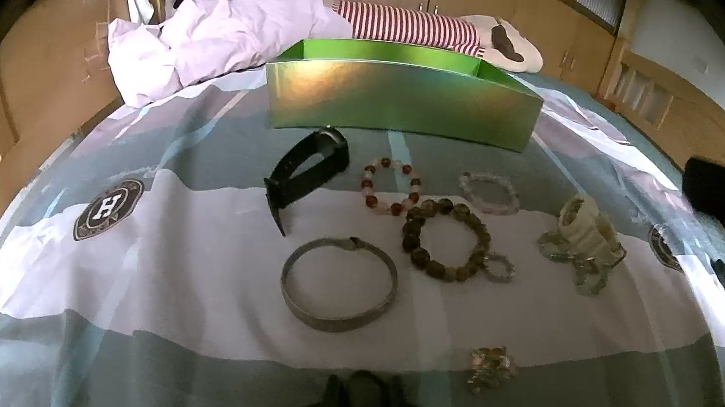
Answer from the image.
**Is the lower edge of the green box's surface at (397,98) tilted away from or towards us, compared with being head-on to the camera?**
Away from us.

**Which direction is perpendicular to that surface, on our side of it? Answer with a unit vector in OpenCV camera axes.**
(0.01, 0.64, -0.77)

